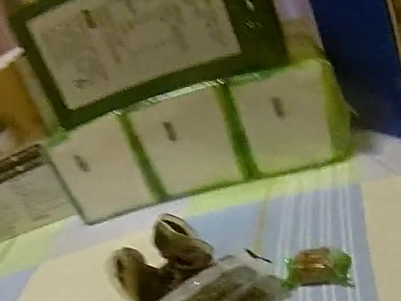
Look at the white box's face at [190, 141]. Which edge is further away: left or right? Left.
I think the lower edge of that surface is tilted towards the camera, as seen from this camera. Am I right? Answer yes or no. No.
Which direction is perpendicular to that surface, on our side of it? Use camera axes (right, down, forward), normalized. [-0.12, 0.39, -0.92]
